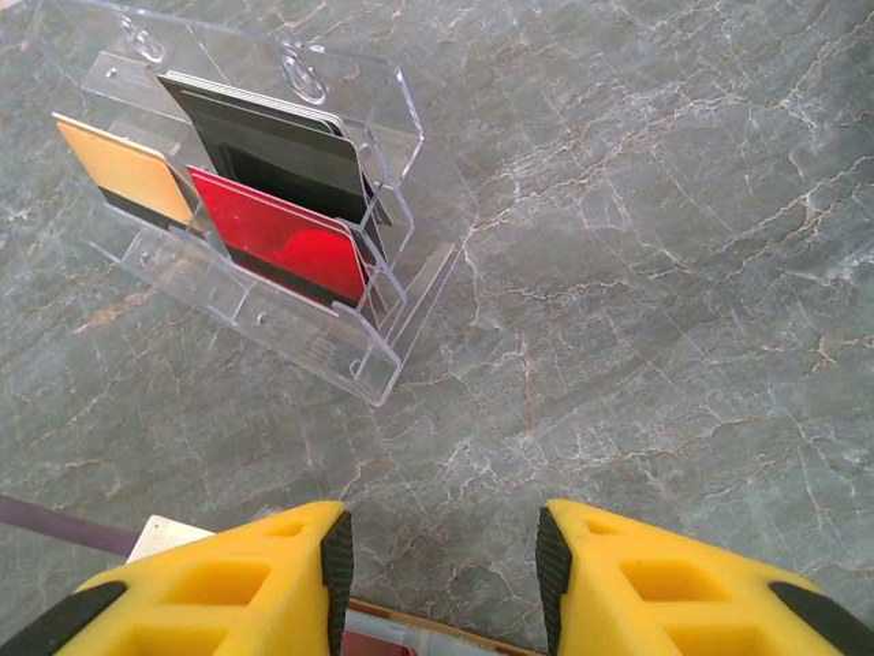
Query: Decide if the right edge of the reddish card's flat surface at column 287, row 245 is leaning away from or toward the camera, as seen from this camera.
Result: toward
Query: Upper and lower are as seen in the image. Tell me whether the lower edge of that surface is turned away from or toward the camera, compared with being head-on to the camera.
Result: away
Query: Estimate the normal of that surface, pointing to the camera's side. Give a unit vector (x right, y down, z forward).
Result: [-0.54, 0.66, -0.53]
